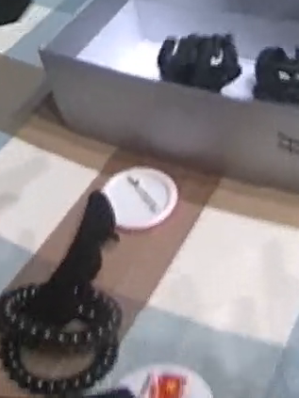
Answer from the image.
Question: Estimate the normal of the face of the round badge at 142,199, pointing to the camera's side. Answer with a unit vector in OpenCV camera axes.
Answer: [-0.20, -0.58, -0.79]

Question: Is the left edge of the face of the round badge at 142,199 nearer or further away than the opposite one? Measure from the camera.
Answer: further away

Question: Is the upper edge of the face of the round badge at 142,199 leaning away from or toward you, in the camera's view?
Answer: away

